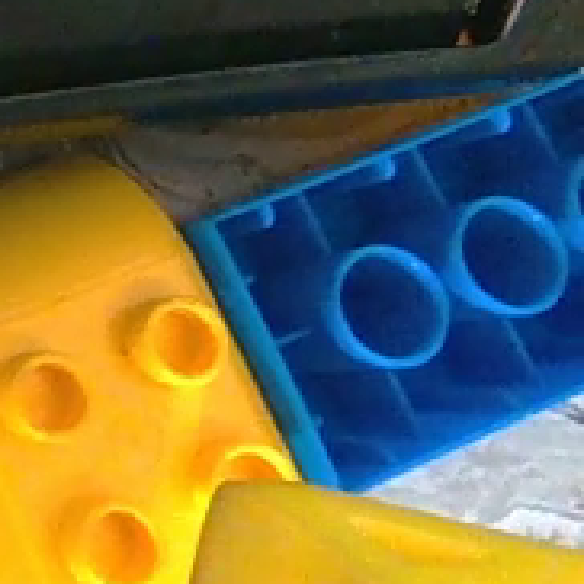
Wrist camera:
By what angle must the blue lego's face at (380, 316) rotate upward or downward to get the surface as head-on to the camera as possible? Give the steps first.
Normal (right, down, forward): (0.51, -0.19, -0.84)
Result: turn it down by 12°
